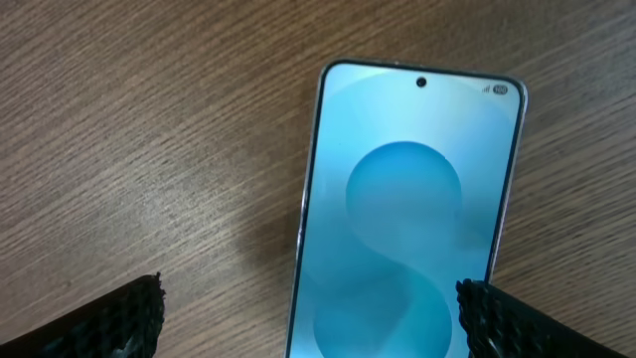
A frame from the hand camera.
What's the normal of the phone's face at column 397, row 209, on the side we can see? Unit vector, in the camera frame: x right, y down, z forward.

x=-0.10, y=0.12, z=-0.99

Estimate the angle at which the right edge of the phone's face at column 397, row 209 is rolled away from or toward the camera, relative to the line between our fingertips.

toward by 6°

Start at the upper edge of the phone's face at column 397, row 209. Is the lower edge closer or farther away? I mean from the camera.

farther away

